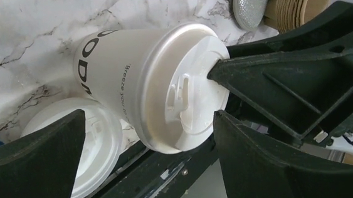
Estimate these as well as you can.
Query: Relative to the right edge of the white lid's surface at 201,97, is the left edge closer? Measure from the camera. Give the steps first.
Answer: Normal (right, down, forward): [0.71, 0.23, -0.66]
Result: yes
